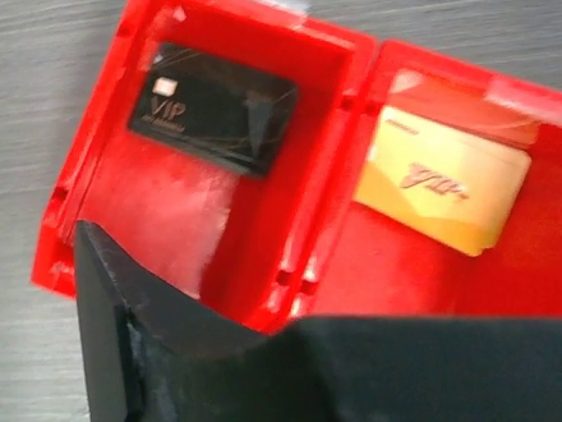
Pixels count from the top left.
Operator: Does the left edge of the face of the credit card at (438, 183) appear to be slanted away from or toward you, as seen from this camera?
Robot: Toward me.
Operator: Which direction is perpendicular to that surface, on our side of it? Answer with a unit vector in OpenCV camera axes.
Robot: (0.25, 0.02, -0.97)
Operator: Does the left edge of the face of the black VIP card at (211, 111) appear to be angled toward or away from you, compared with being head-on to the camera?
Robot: Toward me.
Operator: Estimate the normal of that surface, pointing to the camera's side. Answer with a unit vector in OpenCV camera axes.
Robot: (0.28, 0.06, -0.96)
